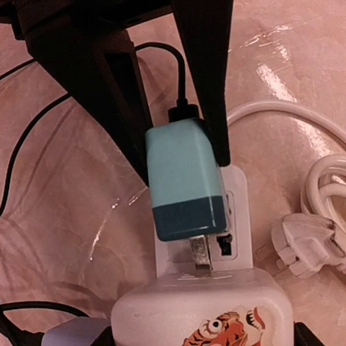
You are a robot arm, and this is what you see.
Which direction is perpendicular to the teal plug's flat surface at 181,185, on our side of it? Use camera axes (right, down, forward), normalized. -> (-0.25, -0.21, -0.94)
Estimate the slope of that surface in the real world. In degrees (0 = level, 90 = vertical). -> 1°
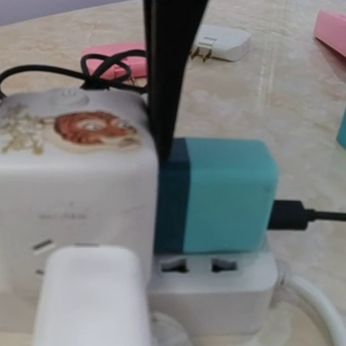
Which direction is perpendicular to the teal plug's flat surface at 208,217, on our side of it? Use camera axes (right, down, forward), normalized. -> (0.07, 0.54, -0.84)
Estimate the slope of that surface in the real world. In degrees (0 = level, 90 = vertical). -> 85°
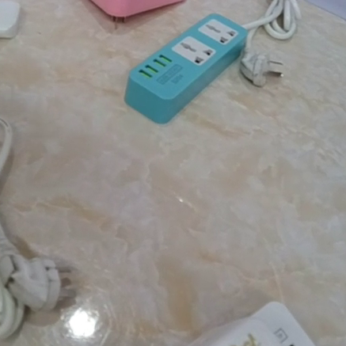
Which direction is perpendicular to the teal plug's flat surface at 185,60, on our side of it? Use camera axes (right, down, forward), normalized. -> (0.20, -0.57, -0.79)
